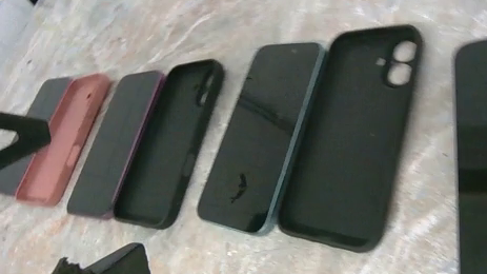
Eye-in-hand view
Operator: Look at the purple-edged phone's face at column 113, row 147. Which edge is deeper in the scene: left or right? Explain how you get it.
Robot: Normal (right, down, forward): (-0.65, -0.37, -0.66)
Result: The left edge.
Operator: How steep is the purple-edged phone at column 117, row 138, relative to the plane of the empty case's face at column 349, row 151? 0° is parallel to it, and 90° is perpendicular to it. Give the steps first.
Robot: Ends: upper column 147, row 66; lower column 84, row 217
Axis, lower to upper (right, down, forward): (0.27, -0.93, 0.26)
Other normal: (-0.62, -0.39, -0.68)
Result: 1 degree.
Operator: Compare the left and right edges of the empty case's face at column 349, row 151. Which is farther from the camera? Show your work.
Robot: Normal (right, down, forward): (-0.62, -0.39, -0.68)
Result: The left edge.
